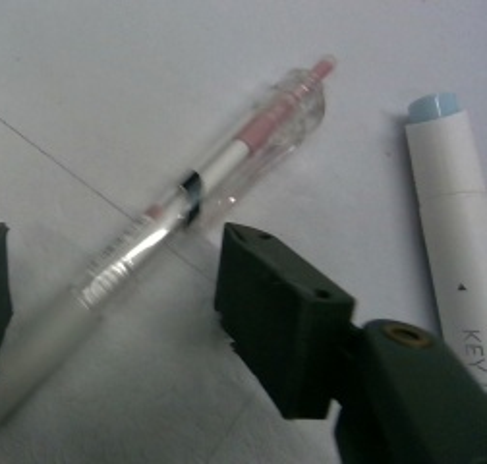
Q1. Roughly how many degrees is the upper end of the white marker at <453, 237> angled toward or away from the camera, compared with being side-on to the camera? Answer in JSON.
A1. {"direction": "away", "degrees": 10}

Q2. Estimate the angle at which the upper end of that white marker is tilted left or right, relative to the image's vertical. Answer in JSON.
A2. {"direction": "left", "degrees": 7}

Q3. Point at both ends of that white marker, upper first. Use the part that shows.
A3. <437, 94> and <471, 387>

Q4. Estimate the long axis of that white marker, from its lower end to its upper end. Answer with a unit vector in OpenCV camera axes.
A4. (-0.02, -0.98, 0.19)

